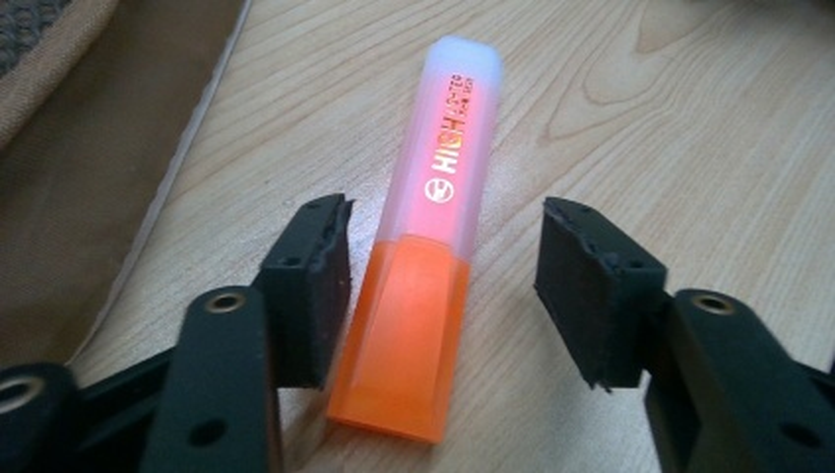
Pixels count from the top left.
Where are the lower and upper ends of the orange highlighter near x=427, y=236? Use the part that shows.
x=385, y=432 and x=468, y=40

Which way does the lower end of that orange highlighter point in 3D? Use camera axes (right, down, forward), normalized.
[-0.19, 0.85, -0.49]

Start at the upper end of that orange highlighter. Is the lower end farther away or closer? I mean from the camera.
closer

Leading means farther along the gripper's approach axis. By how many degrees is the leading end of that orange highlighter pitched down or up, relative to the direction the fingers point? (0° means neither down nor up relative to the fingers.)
43 degrees up

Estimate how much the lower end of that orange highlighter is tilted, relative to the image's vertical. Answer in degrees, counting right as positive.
-12

